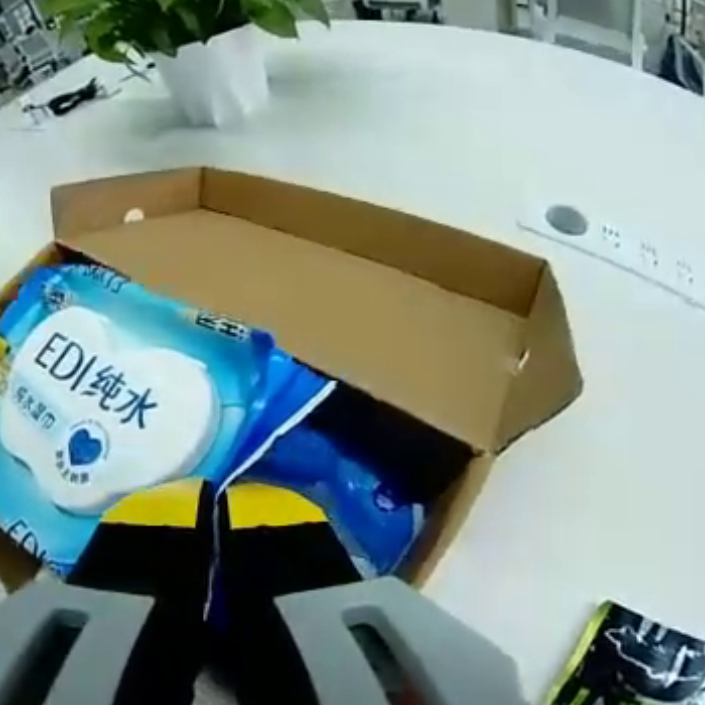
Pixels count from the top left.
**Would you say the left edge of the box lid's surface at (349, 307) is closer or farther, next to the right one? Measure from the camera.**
closer

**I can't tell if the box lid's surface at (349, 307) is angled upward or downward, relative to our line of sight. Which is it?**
upward

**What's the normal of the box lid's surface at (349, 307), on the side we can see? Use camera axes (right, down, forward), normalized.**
(0.21, -0.85, -0.49)

